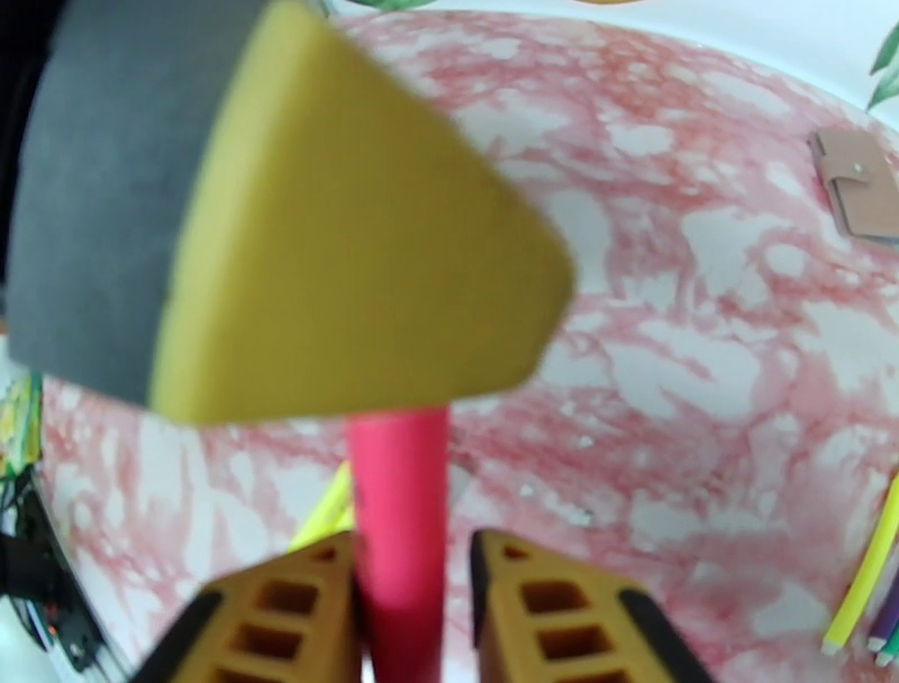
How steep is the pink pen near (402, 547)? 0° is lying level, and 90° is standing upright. 28°
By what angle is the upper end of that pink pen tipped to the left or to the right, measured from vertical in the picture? left by 1°
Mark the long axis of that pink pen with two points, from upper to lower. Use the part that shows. (400, 406) and (404, 682)
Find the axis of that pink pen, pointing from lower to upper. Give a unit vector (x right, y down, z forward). (0.01, -1.00, -0.06)
